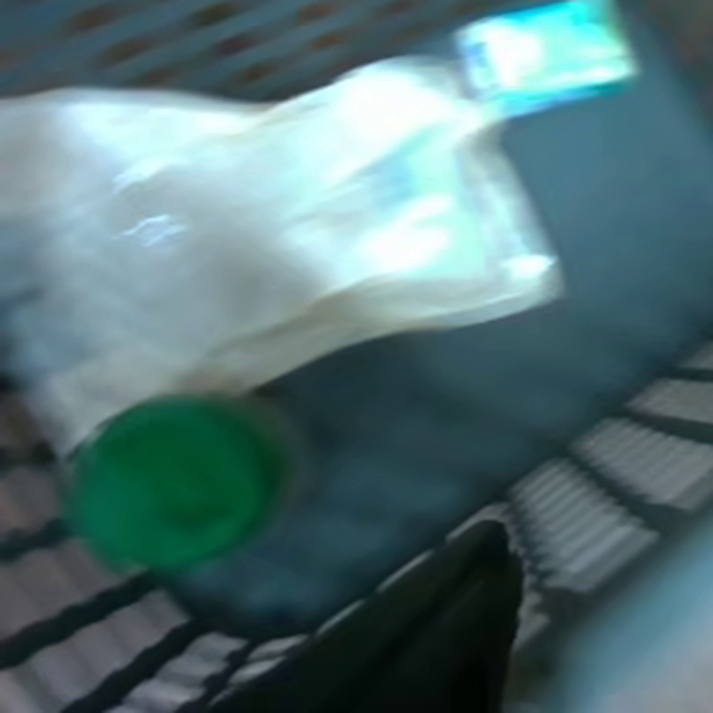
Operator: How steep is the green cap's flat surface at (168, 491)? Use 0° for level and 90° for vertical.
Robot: 3°.
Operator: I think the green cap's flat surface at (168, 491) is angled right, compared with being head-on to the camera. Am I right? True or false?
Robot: False.
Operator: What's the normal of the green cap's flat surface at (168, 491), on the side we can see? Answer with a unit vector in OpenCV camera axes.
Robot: [-0.14, -0.07, -0.99]
